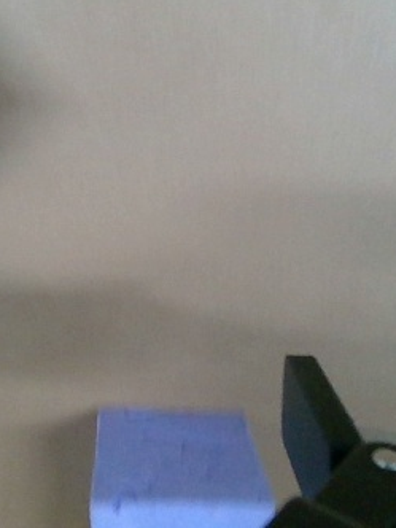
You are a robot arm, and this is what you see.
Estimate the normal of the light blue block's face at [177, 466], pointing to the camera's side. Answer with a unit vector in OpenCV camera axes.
(0.06, -0.95, -0.30)
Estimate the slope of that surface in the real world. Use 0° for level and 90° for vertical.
90 deg
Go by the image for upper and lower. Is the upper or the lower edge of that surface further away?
upper
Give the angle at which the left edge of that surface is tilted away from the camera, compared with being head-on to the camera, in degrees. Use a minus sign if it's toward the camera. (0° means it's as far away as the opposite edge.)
-6
